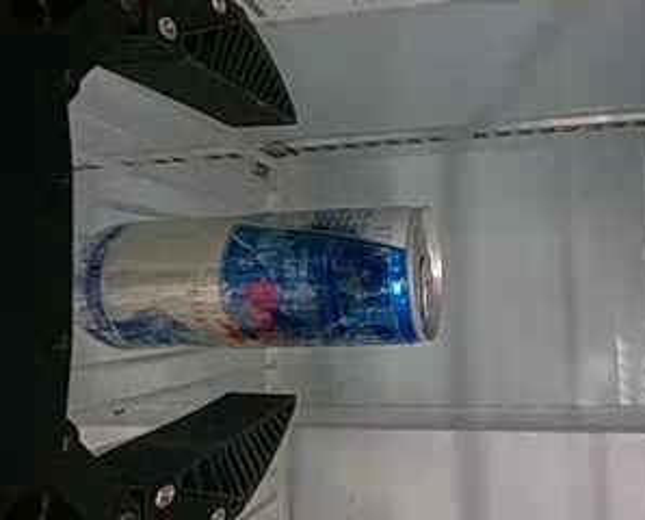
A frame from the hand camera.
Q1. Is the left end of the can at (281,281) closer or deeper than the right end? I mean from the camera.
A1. Deeper

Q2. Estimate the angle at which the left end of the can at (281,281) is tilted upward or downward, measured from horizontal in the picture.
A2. Down by 1°

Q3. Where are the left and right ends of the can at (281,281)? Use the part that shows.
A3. (76,284) and (440,278)

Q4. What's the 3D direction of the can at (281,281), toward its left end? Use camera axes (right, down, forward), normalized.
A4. [-0.91, 0.02, 0.41]

